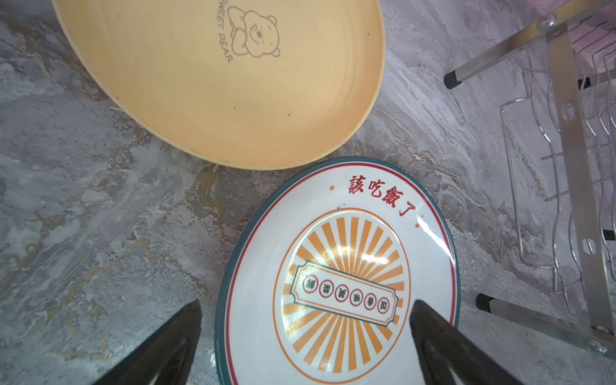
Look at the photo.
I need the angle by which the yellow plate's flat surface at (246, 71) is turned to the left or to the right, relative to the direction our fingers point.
23° to the right
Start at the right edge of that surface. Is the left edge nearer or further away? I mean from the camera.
Nearer
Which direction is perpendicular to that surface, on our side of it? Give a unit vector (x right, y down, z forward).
[0.36, -0.04, -0.93]
